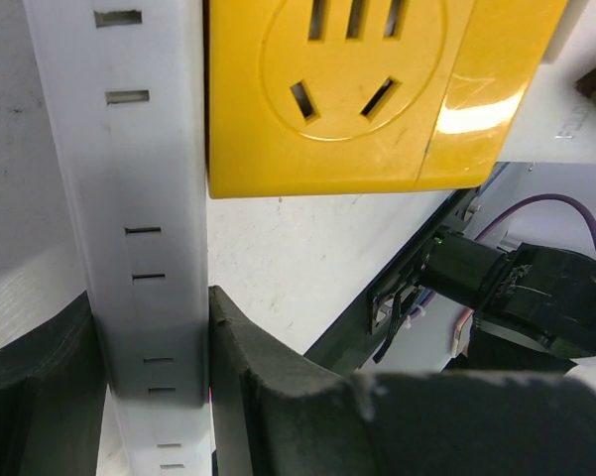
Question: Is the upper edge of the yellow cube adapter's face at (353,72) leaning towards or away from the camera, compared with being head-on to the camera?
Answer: towards the camera

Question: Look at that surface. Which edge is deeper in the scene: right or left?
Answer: the right edge

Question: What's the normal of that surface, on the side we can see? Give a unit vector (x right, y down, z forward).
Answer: x=0.21, y=0.53, z=-0.83

